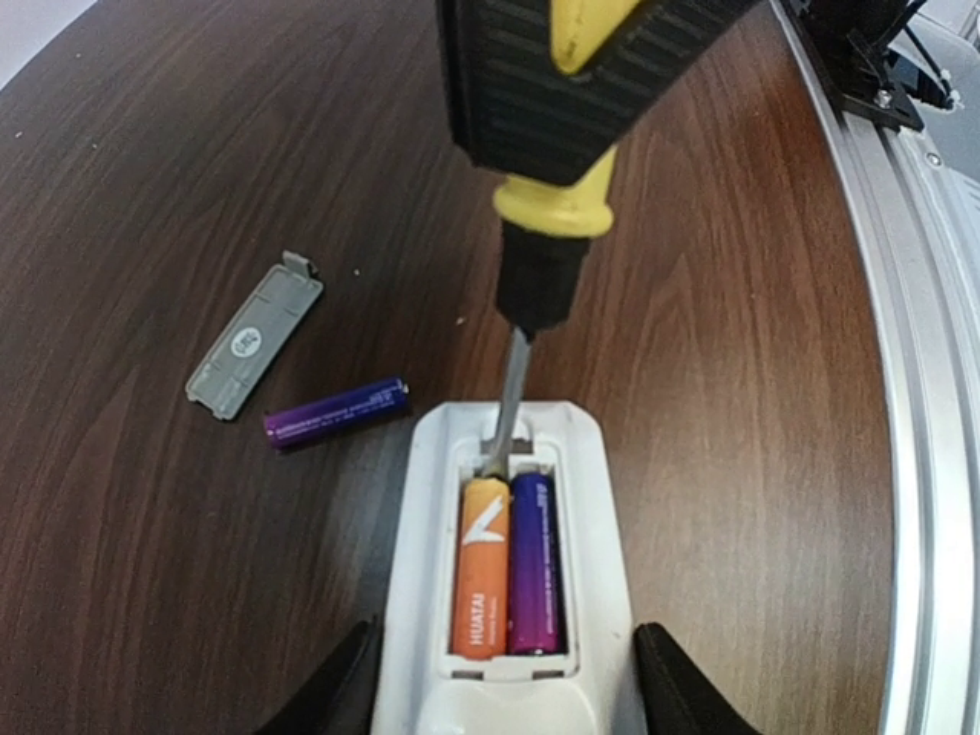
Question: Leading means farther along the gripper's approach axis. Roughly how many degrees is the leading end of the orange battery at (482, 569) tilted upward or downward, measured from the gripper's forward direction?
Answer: Upward by 17 deg.

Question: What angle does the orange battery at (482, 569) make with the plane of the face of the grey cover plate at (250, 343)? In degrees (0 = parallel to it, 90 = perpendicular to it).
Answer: 25 deg.

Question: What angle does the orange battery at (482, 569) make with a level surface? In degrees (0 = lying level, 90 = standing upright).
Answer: 24 deg.

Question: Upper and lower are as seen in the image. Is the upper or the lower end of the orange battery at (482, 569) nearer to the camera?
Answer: The lower end.

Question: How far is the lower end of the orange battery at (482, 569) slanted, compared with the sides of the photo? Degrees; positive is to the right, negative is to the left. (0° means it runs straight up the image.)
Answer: -6

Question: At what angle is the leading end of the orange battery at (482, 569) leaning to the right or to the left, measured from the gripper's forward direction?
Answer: To the right by 3 deg.

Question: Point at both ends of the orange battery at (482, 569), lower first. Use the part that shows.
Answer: (473, 659) and (491, 479)

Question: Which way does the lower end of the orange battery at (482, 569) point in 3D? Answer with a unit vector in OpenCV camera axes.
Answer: x=-0.08, y=0.63, z=-0.77

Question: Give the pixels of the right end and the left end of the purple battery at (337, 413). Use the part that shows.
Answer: (408, 391) and (266, 435)

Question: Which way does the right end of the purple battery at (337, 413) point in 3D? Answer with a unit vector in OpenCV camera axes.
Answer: x=0.95, y=-0.29, z=0.14

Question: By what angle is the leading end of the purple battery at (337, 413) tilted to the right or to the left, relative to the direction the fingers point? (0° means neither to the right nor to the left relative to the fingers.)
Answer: To the right by 74 deg.

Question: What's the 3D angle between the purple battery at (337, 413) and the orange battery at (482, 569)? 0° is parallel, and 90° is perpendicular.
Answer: 68 deg.

